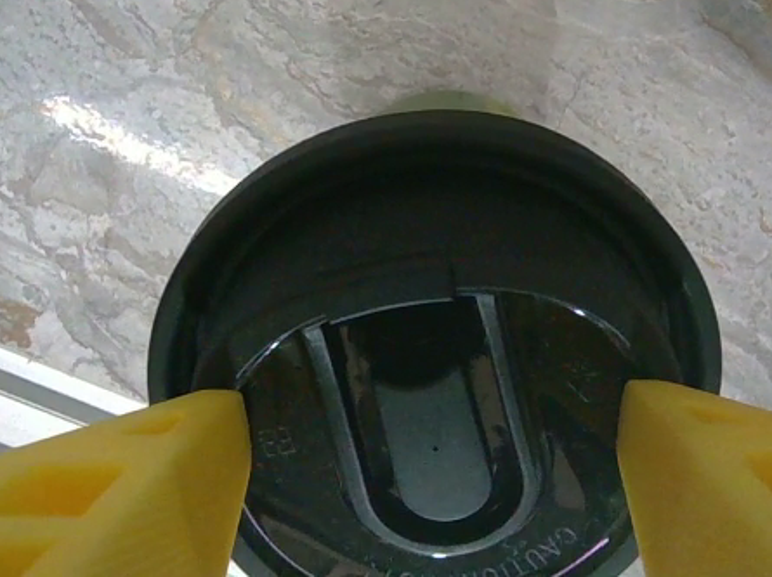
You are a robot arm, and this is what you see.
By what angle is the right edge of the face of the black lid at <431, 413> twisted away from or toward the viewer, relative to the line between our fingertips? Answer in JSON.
{"direction": "away", "degrees": 2}

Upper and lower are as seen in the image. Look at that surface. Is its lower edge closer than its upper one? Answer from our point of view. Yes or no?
no

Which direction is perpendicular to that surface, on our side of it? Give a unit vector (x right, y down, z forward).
[-0.02, 0.46, -0.89]

